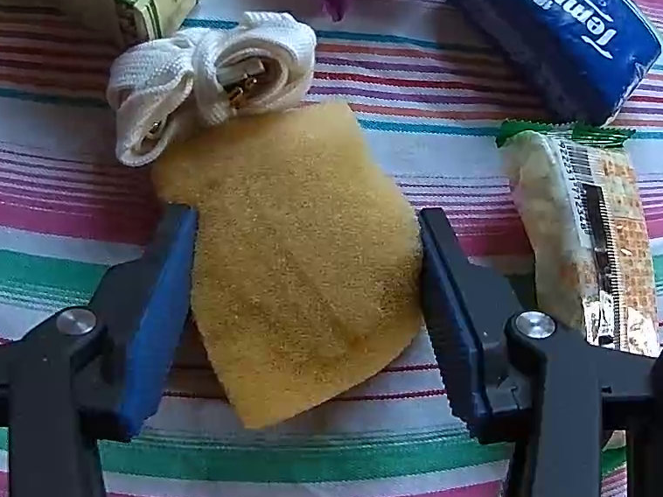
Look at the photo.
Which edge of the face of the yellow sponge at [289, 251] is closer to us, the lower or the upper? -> Lower.
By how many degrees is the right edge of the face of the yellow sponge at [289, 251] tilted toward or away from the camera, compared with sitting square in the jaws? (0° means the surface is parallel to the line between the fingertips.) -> 5° toward.
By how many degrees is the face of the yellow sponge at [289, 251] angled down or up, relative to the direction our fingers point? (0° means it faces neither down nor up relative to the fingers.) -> 42° up.
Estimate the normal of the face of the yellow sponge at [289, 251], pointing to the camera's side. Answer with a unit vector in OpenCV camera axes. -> (-0.04, -0.16, -0.99)
